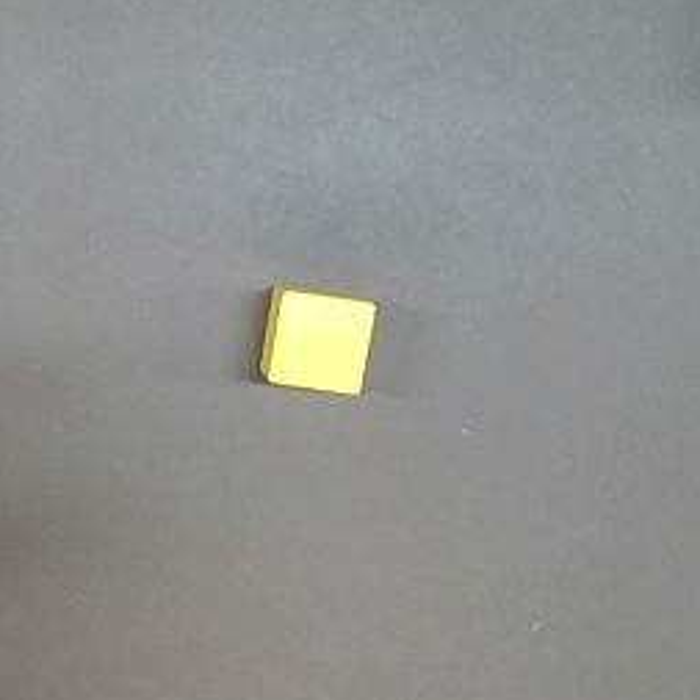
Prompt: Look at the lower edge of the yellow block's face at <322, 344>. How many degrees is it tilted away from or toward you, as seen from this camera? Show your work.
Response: Normal (right, down, forward): x=0.11, y=0.09, z=-0.99
Result: 5 degrees away

